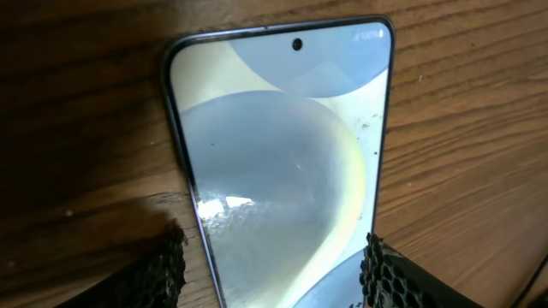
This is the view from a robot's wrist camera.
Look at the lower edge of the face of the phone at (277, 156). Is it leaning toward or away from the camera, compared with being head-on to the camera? away
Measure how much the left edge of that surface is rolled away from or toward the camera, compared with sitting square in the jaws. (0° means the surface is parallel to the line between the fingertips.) 24° toward
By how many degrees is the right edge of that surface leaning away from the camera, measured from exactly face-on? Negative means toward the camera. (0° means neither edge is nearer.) 26
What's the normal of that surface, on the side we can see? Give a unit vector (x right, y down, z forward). x=0.40, y=0.39, z=-0.83
